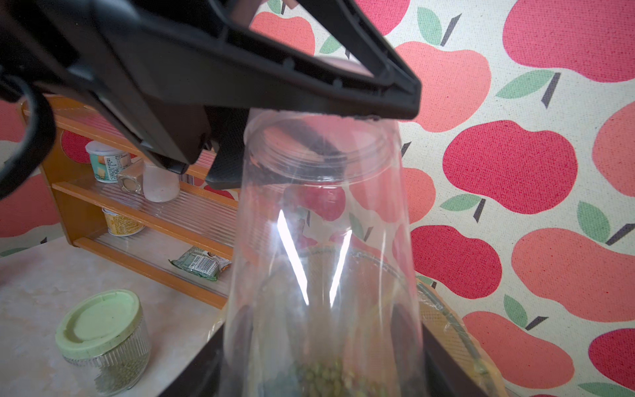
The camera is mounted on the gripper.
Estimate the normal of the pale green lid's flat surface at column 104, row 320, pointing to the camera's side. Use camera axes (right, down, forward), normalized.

[0.08, -0.81, -0.58]

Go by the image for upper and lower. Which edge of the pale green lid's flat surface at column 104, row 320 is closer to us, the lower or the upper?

lower

